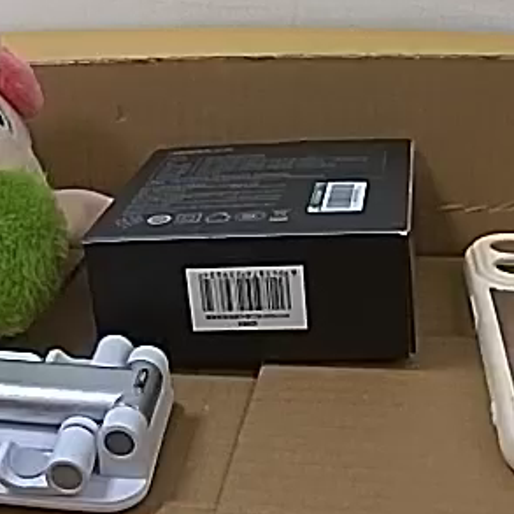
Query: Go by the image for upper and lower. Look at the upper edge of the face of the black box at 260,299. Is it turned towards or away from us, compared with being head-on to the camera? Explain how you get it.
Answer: Normal (right, down, forward): (-0.13, 0.36, -0.92)
Result: Towards us
